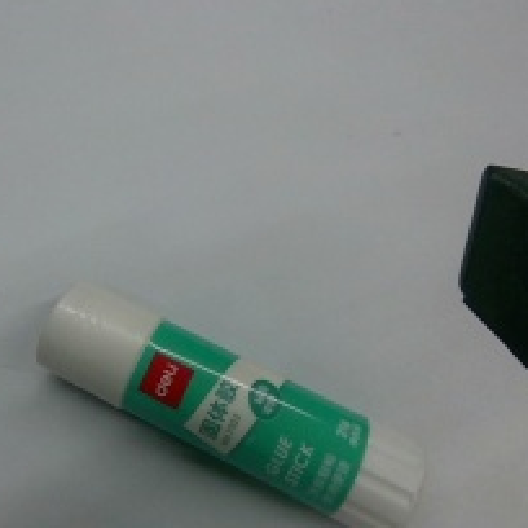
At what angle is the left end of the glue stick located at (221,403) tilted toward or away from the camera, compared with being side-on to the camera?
0°
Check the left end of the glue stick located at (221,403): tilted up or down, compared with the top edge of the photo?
Up
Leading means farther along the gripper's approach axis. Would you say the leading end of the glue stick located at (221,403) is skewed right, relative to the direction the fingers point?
No
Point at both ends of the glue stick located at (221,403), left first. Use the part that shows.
(51,313) and (414,506)
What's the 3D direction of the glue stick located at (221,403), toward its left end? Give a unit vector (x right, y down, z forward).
x=-0.90, y=-0.43, z=0.03
